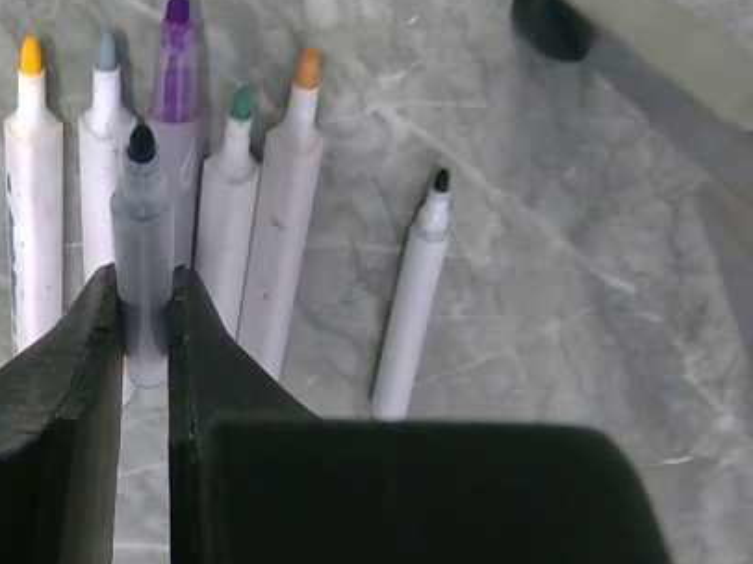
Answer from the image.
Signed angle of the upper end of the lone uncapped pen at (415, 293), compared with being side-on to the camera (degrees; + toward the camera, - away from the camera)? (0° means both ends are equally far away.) 42
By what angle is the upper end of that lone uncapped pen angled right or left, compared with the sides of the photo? 13° right
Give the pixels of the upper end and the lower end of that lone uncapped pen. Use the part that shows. (444, 167) and (385, 420)
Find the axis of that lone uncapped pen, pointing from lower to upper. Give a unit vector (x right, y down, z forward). x=0.15, y=-0.75, z=-0.65
